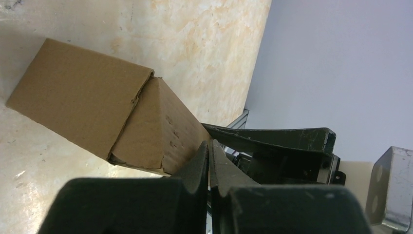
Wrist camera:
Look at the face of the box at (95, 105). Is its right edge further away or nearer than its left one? nearer
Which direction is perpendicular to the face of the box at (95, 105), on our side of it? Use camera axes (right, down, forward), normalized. x=-0.27, y=-0.28, z=-0.92
